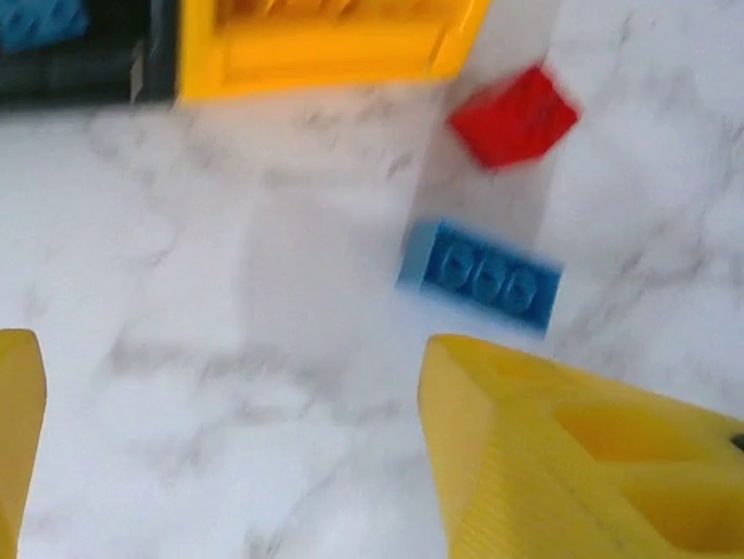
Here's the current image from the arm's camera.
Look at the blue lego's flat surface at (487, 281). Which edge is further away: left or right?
right
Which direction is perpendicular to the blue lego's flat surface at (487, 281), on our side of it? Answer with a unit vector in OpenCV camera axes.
(0.38, 0.07, -0.92)
